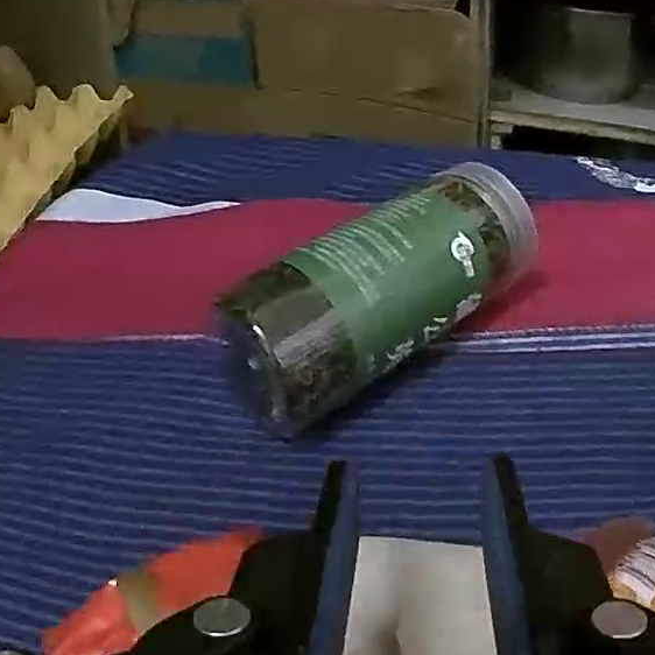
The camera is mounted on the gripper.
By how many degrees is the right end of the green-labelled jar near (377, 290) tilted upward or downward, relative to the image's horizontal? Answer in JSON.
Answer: {"direction": "up", "degrees": 34}
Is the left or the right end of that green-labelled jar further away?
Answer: right
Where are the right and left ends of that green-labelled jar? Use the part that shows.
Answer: (522, 194) and (232, 387)
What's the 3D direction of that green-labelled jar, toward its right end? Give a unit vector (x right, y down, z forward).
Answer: (0.75, -0.51, 0.42)
